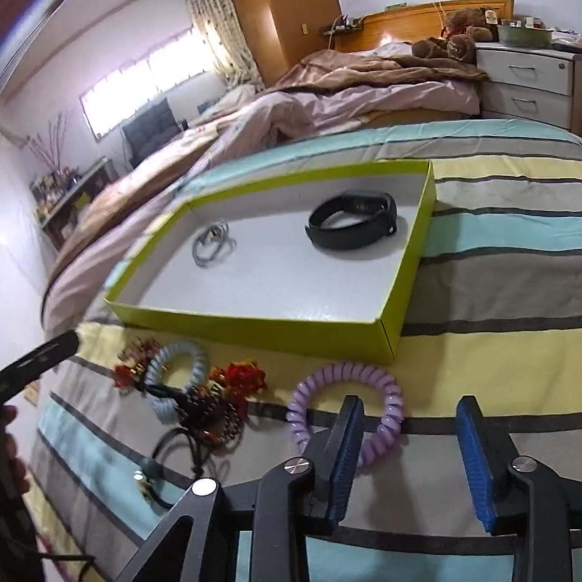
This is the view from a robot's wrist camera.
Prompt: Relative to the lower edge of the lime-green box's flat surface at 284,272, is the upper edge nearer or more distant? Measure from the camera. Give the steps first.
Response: Normal (right, down, forward): x=-0.41, y=-0.65, z=-0.63
Result: More distant.

